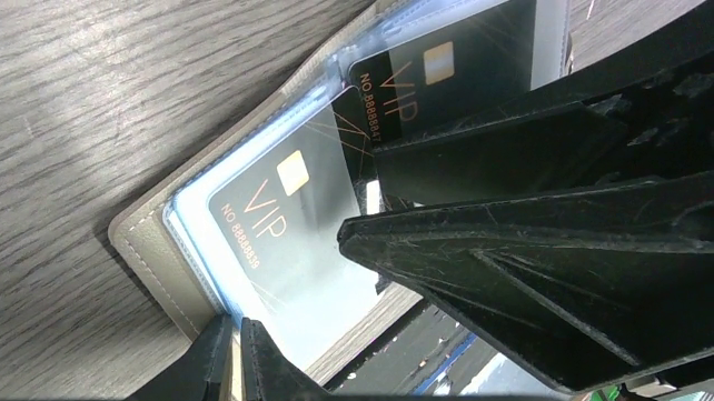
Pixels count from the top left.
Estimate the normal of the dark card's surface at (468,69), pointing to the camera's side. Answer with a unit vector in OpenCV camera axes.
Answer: [0.50, 0.38, -0.78]
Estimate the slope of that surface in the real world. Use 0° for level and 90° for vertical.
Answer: 19°.
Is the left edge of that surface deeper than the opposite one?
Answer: No.
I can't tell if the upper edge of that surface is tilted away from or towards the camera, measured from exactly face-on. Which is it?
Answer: Towards the camera.
